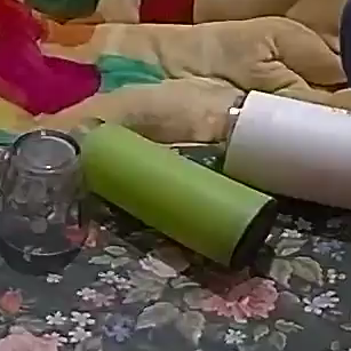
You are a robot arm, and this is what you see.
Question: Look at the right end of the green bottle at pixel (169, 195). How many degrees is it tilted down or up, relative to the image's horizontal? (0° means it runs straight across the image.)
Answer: Down by 29 deg.

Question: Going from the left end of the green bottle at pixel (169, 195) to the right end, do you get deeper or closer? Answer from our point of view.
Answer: Closer.

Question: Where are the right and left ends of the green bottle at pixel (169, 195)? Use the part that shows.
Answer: (261, 243) and (79, 142)

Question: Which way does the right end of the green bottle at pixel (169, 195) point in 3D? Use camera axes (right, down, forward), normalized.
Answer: [0.80, 0.46, -0.39]

